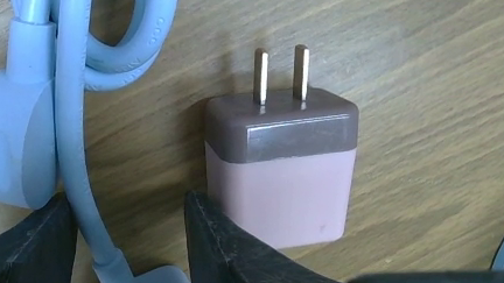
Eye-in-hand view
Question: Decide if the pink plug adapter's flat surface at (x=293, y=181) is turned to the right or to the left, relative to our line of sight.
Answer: To the right

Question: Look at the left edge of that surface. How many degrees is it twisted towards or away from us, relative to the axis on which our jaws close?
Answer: 6 degrees towards us

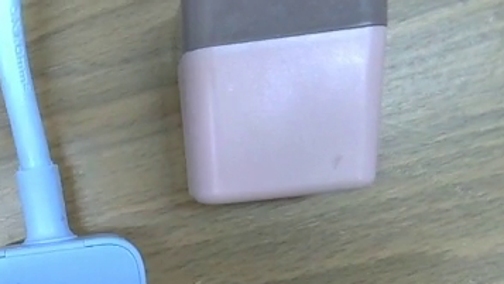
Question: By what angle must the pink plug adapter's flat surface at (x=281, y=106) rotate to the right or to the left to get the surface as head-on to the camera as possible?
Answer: Turn it 14 degrees to the left

